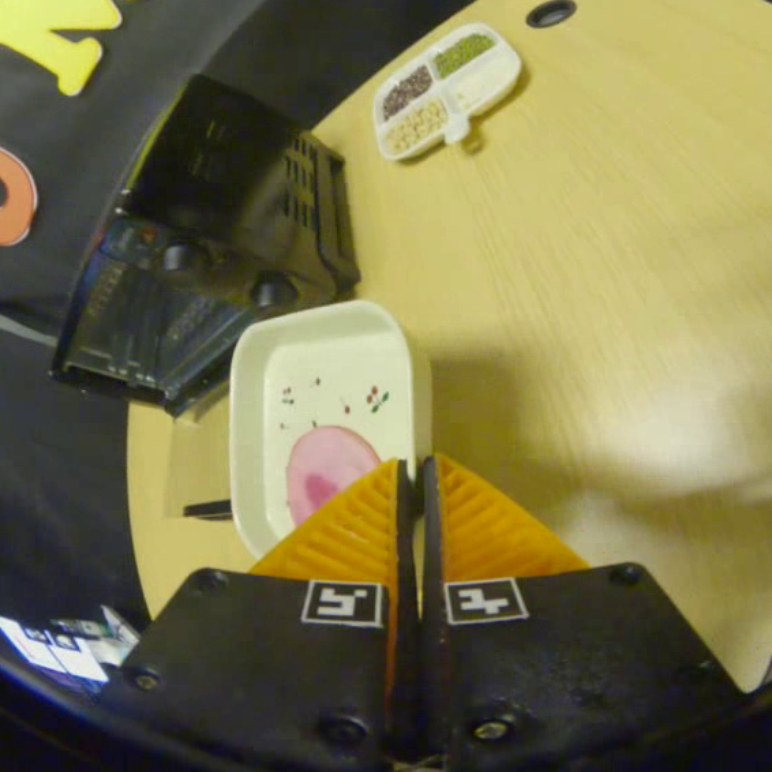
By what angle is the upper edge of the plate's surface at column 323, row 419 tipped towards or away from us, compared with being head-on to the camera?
away by 5 degrees
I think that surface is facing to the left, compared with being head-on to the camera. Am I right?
yes
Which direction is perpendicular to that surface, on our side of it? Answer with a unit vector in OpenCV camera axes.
[-0.65, -0.11, -0.76]
